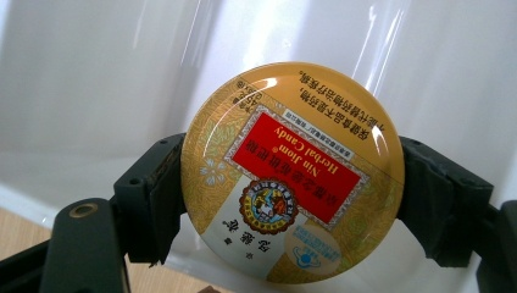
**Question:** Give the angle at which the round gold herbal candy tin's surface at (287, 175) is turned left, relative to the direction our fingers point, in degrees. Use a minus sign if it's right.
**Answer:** 5

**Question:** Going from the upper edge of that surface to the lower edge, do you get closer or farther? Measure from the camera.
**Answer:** Farther.

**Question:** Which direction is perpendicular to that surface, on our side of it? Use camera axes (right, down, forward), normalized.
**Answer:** (-0.09, 0.12, -0.99)

